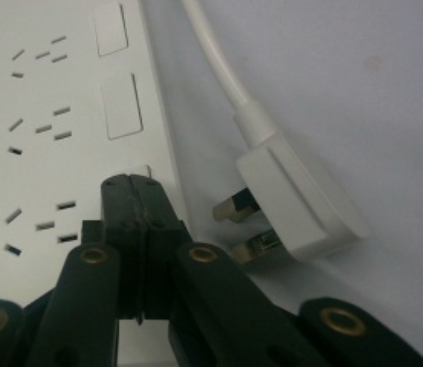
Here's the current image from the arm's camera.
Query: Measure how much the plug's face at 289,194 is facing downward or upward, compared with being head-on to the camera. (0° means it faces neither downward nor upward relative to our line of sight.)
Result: up by 4 deg
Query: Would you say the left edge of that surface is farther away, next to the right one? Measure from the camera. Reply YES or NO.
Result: YES
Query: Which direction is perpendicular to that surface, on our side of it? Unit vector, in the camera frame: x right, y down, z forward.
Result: [-0.49, -0.09, -0.87]
